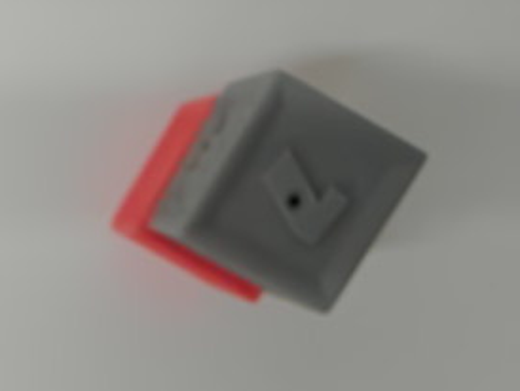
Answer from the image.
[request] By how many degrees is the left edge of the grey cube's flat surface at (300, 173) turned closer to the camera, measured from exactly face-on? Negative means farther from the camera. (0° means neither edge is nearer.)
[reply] 20
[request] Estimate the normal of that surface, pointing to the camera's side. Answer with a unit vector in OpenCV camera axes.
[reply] [0.31, 0.02, -0.95]
